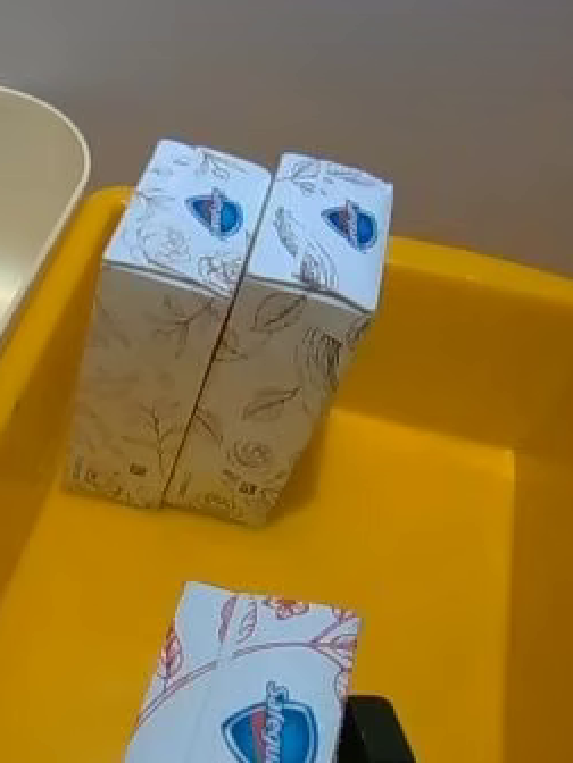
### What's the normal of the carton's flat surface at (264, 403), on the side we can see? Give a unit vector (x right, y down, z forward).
(-0.13, 0.66, -0.74)

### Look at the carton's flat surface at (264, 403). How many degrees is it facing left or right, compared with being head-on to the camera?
left by 11°

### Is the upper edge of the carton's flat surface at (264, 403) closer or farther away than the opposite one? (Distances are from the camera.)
closer

